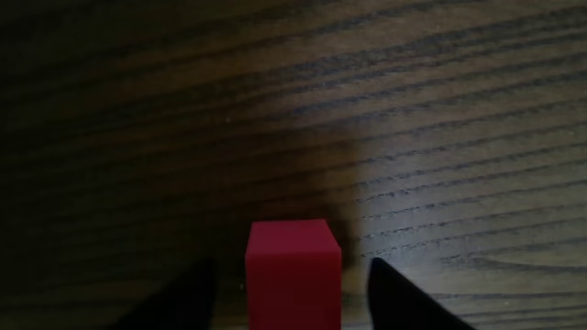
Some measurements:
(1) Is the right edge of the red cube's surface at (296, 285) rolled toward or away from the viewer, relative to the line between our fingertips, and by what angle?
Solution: away from the viewer by 6°
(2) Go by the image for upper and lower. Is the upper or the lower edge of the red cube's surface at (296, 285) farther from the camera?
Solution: the lower edge
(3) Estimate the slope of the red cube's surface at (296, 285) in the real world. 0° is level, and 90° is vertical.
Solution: 3°
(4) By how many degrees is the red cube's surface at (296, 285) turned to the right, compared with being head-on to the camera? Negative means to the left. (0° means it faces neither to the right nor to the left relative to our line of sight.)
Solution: 4
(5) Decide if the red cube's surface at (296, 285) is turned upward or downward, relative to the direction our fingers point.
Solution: upward
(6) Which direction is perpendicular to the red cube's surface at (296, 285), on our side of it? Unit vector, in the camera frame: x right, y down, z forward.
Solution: [0.05, 0.08, -1.00]
